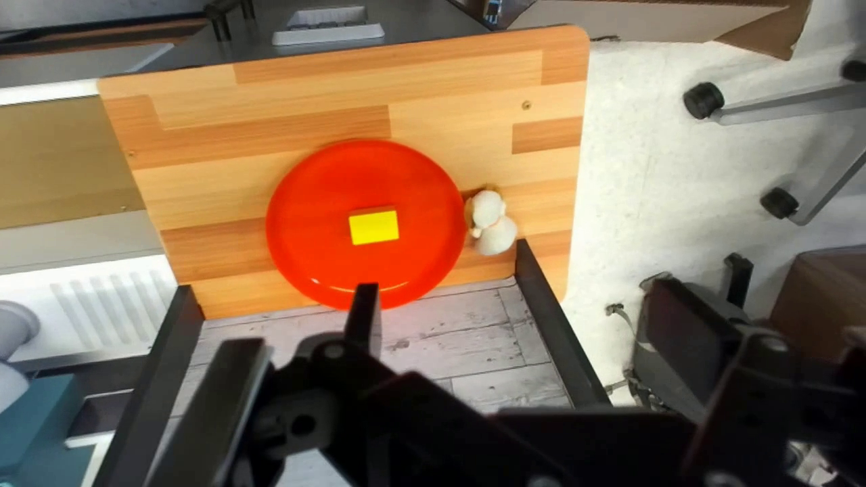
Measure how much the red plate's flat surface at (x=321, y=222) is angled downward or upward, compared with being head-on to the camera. 26 degrees down
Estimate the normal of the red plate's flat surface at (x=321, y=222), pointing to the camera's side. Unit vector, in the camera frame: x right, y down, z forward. x=0.13, y=0.47, z=-0.87
